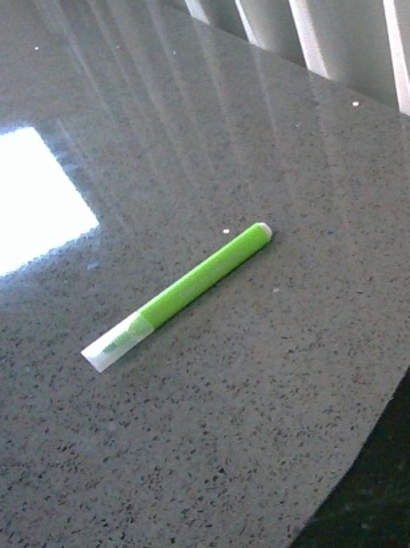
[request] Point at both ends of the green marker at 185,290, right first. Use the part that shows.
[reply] 268,227 and 90,362
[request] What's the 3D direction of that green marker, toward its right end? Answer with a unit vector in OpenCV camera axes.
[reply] (0.76, -0.61, 0.24)
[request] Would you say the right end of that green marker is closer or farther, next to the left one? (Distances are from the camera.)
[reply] farther
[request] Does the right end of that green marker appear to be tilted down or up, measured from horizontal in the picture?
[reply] up
